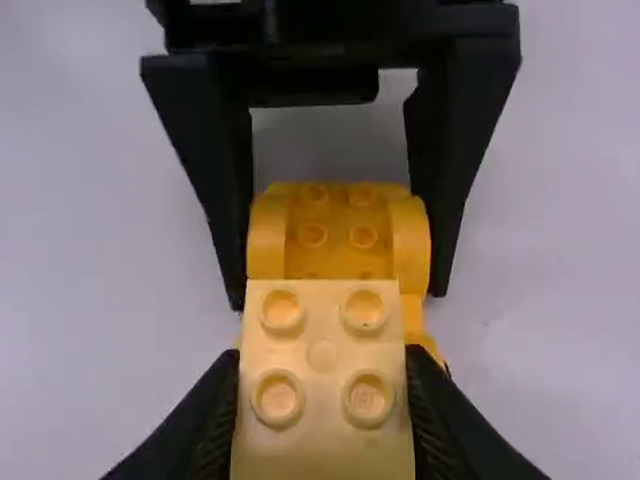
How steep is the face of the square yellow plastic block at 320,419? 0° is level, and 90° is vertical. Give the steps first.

Normal (right, down, forward): (-0.01, -0.45, -0.89)
Up: (0.00, -0.48, -0.88)
Result: 2 deg

